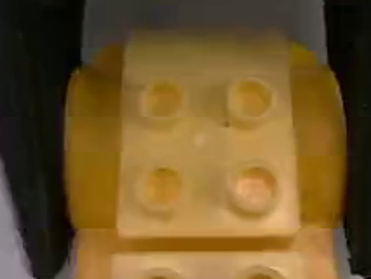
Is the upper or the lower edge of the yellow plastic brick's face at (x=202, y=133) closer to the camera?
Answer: Lower.
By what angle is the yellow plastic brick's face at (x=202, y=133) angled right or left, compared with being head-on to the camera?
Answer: Left by 2 degrees.
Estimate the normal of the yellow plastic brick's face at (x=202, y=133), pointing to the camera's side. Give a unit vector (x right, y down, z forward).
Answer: (-0.05, -0.32, -0.95)
